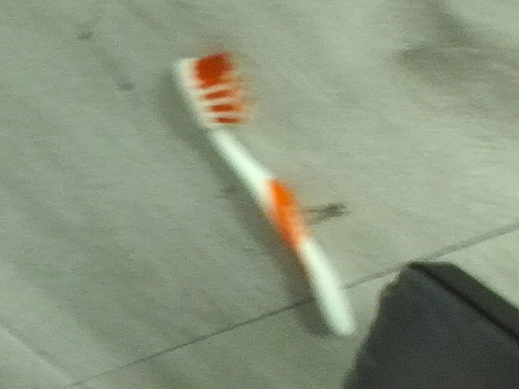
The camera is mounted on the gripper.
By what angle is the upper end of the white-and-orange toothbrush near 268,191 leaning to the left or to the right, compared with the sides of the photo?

To the left by 32 degrees

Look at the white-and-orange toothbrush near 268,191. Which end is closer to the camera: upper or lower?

The upper end

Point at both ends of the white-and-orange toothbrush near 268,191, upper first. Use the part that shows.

185,59 and 355,330

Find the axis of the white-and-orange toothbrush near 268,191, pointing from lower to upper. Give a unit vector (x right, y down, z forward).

(-0.39, -0.68, -0.62)

